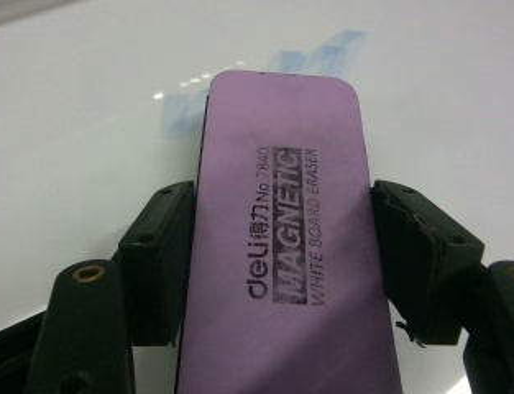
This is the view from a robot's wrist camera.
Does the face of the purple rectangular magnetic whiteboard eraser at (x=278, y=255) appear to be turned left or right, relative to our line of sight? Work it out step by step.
Normal (right, down, forward): x=0.09, y=-0.46, z=-0.89
Result: Right
